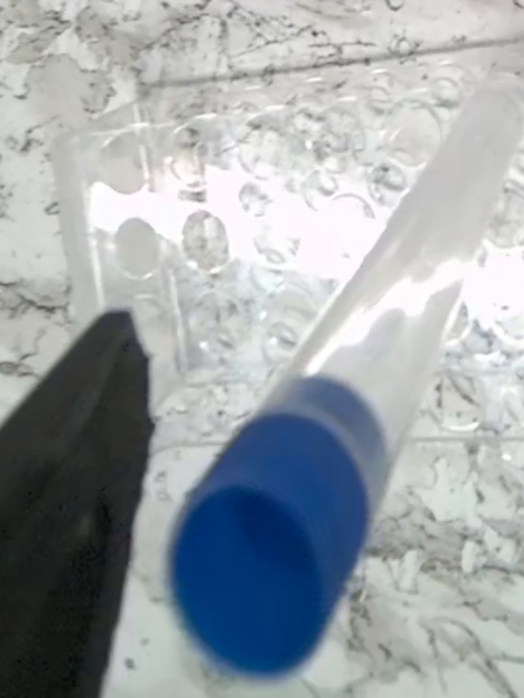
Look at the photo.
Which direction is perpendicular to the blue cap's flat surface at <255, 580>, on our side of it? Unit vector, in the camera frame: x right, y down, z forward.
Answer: x=-0.40, y=0.40, z=-0.82
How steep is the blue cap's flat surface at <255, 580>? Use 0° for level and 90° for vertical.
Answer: 4°
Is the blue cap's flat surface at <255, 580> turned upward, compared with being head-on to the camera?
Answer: No
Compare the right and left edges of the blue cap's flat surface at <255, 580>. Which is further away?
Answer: Left
